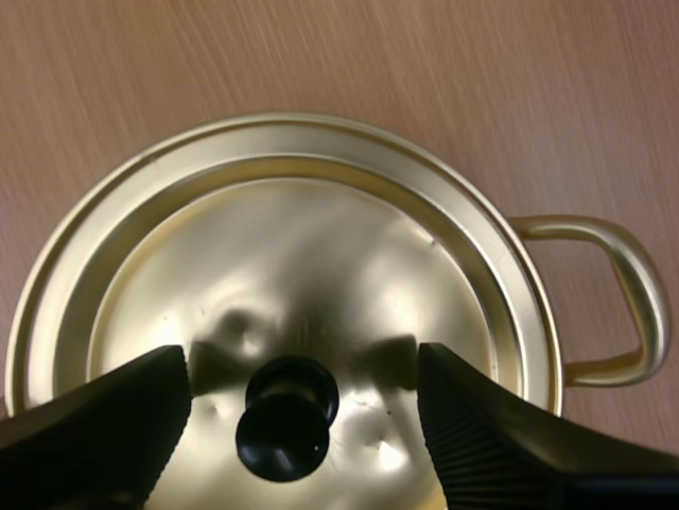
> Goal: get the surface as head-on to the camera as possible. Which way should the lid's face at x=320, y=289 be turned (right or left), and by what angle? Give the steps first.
Normal (right, down, forward): (-0.03, -0.01, -1.00)
Result: turn it 4 degrees right
